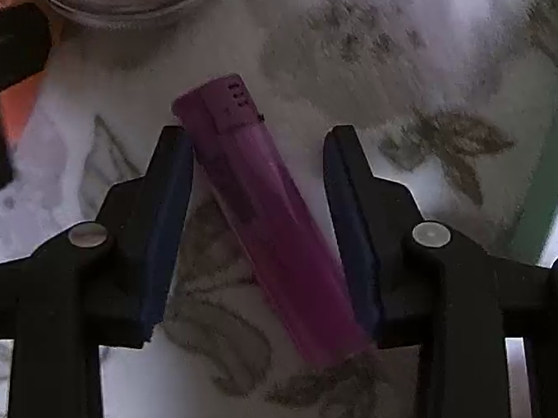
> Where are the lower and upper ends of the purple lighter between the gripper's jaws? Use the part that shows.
(348,366) and (204,83)
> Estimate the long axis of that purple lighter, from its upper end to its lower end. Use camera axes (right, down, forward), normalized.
[0.44, 0.90, 0.08]
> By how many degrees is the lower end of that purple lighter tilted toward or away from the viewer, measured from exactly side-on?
7 degrees away
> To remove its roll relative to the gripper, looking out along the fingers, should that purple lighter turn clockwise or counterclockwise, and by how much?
Turn it 30 degrees CW
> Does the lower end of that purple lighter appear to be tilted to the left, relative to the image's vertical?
No
